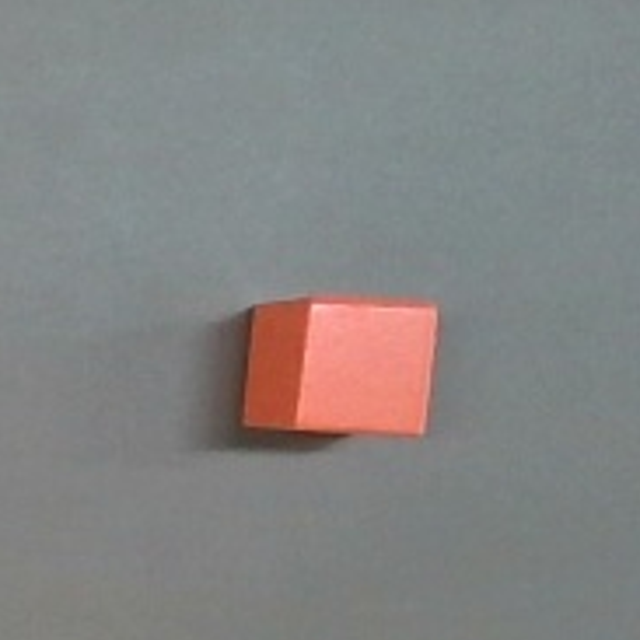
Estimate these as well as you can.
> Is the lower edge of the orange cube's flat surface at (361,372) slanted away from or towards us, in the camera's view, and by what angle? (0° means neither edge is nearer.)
3 degrees towards.
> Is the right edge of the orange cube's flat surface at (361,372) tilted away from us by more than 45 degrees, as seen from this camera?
No.
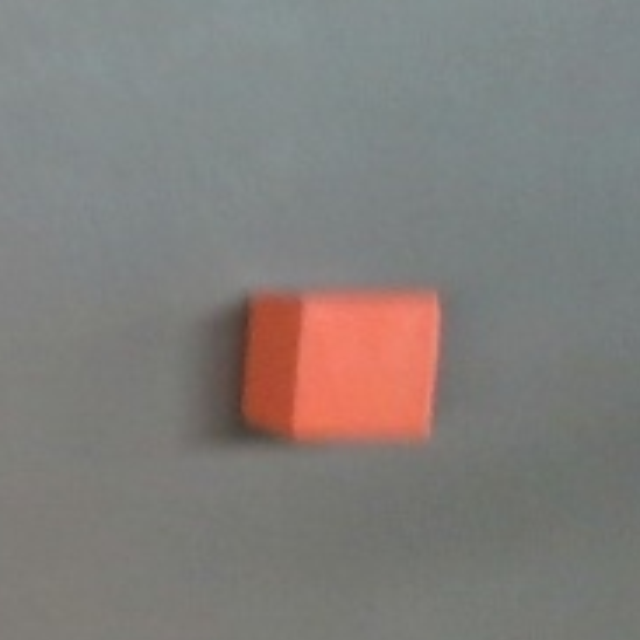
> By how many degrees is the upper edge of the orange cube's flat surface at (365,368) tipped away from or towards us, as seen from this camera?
5 degrees towards.
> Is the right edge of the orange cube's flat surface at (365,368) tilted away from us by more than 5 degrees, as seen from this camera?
Yes.
